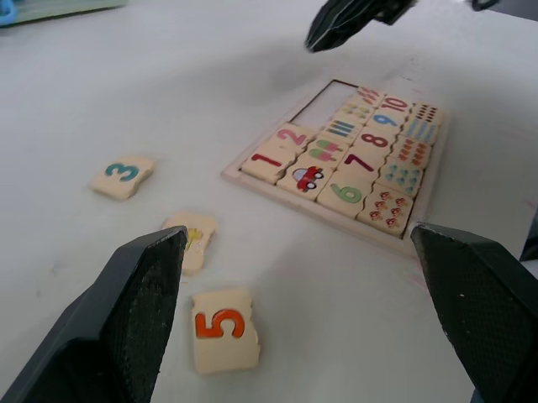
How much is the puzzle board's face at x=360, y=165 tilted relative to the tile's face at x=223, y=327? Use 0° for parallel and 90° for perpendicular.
1 degree

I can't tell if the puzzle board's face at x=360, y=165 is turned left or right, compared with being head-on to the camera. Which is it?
right

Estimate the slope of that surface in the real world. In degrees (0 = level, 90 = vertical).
0 degrees

